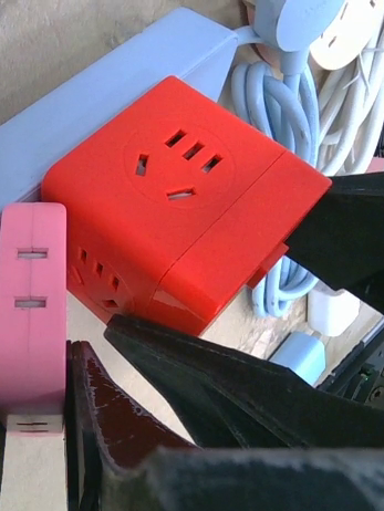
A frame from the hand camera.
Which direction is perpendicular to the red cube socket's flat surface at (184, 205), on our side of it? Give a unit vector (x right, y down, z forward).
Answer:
[0.23, -0.48, -0.85]
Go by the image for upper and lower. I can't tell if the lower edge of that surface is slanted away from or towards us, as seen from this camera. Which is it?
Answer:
Towards us
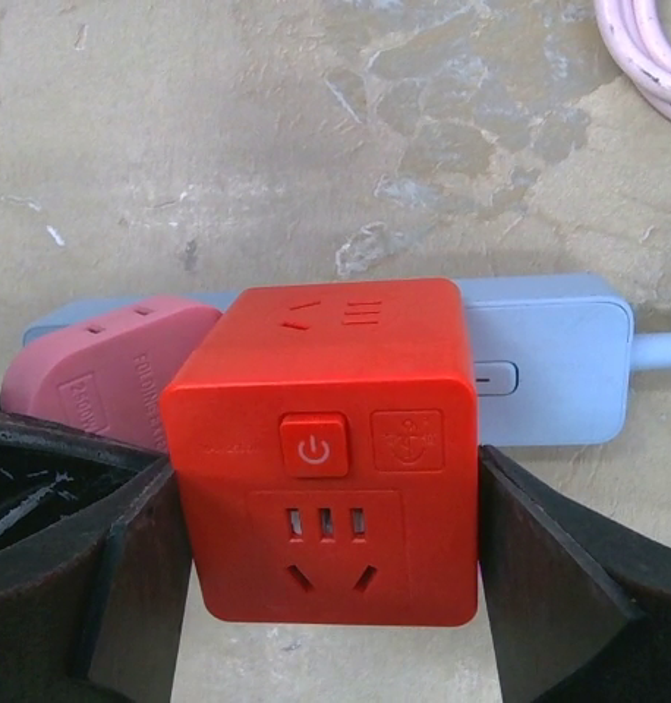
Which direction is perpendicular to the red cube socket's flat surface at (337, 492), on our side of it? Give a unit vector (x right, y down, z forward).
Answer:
[-0.12, 0.36, -0.93]
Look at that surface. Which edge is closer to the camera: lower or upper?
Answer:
The upper edge
